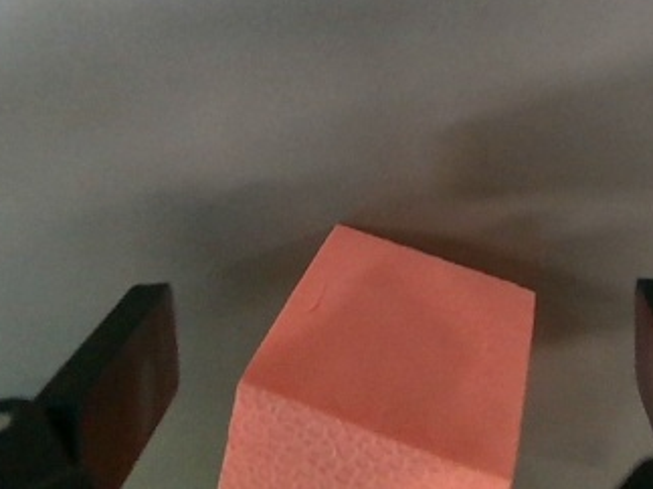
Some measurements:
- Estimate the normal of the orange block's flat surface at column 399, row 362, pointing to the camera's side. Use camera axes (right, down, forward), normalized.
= (0.15, -0.78, -0.61)
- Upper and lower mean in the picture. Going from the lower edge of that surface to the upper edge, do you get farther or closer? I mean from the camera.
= Farther.
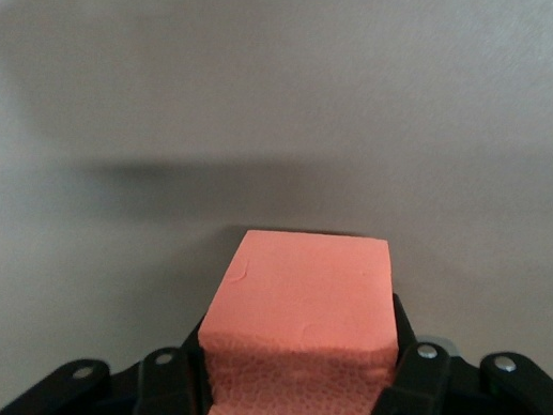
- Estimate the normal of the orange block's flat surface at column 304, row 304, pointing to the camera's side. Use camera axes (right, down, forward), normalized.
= (-0.01, -0.90, -0.43)
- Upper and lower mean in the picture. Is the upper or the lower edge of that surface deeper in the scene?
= Upper.
